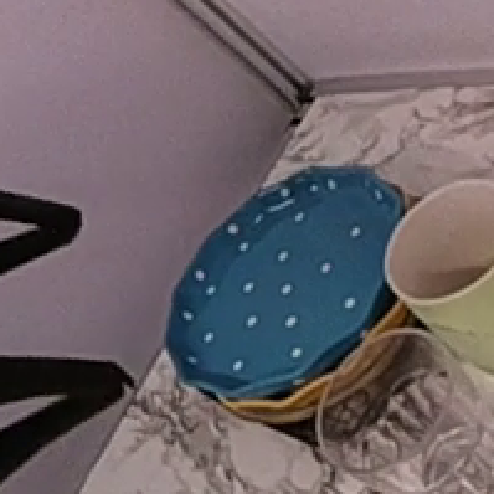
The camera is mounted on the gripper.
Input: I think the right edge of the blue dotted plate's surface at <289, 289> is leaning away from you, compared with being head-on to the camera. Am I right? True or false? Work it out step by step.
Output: Normal (right, down, forward): (-0.61, -0.59, -0.52)
Result: False.
